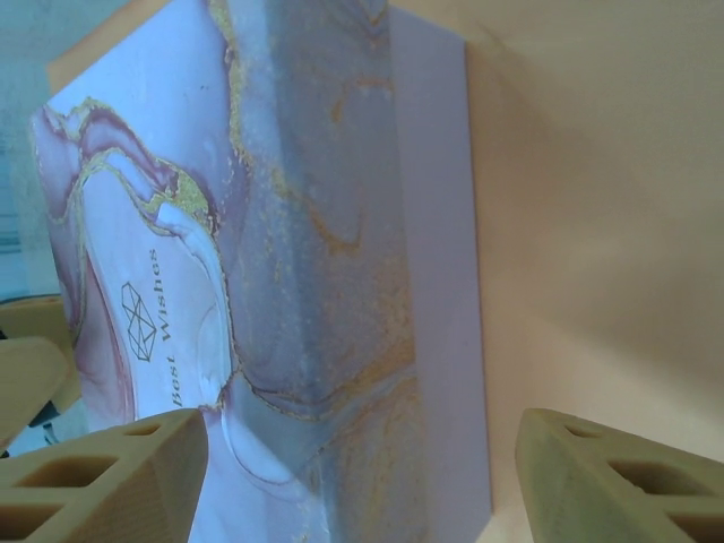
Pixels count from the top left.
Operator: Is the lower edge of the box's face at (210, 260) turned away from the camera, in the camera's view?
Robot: Yes
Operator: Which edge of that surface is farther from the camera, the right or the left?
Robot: Left
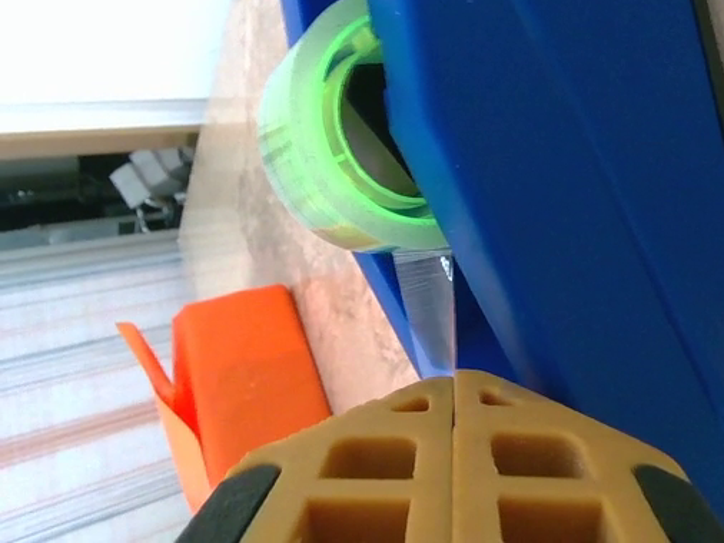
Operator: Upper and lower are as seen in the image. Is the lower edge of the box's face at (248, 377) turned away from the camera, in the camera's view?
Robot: No
